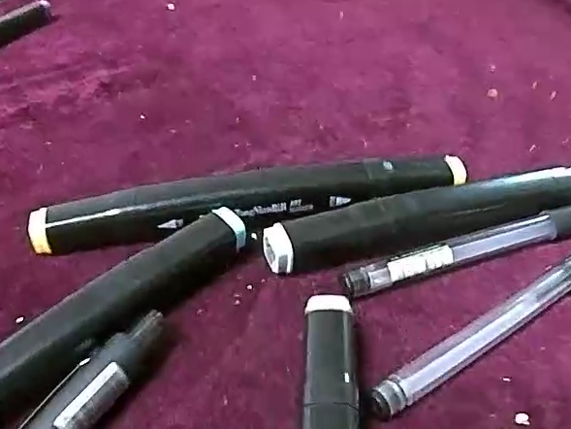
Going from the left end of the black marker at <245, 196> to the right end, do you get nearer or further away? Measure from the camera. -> further away
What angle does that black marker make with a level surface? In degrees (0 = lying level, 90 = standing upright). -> 1°
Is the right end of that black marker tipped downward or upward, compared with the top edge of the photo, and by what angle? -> 9° upward
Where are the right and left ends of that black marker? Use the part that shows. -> <465, 172> and <29, 238>
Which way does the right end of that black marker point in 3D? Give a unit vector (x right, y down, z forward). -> (0.97, -0.14, 0.18)
